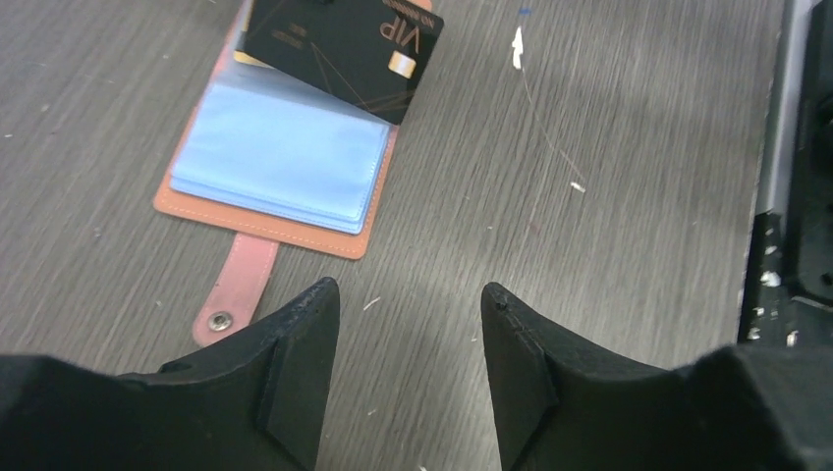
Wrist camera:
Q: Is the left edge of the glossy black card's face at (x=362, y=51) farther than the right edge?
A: Yes.
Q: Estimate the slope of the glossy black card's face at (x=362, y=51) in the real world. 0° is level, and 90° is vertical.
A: 37°.
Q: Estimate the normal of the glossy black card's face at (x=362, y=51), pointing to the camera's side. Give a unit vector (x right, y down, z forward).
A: (-0.09, 0.35, -0.93)
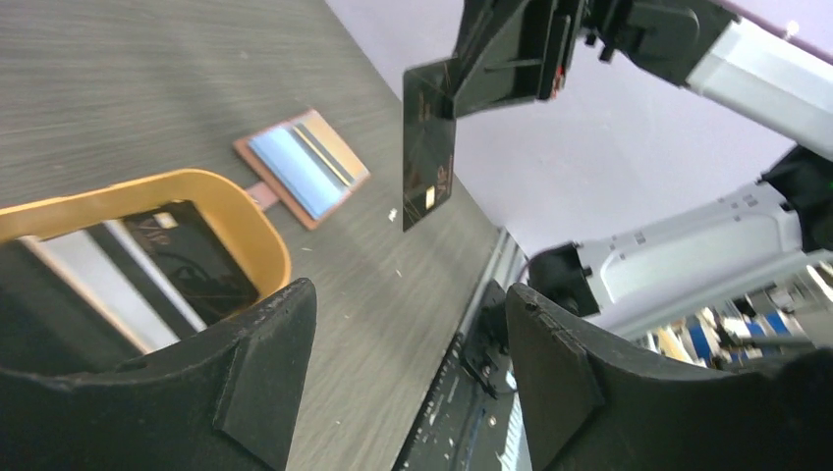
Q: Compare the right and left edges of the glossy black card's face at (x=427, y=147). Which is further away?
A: Right.
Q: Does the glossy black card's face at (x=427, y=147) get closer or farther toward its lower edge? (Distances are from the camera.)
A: Farther.
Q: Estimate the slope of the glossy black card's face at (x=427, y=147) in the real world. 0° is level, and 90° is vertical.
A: 49°.
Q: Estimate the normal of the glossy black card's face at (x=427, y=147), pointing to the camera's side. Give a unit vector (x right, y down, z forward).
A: (0.81, 0.32, -0.50)
